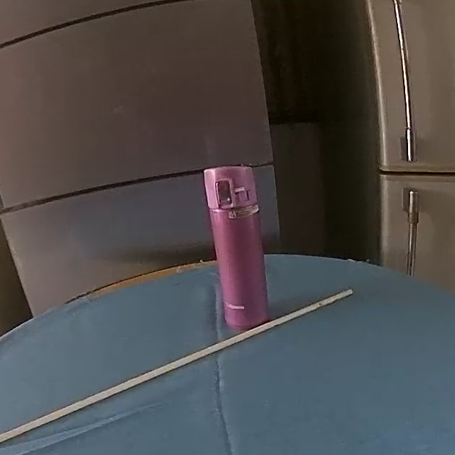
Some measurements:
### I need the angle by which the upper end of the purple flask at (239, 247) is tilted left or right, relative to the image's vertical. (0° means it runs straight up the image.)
7 deg left

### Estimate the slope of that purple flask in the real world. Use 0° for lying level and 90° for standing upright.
89 deg

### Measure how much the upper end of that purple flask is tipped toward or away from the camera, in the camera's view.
23 deg toward

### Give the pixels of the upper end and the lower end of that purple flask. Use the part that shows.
(228, 166) and (249, 329)

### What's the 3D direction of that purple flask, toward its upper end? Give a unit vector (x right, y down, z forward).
x=-0.12, y=-0.94, z=-0.33

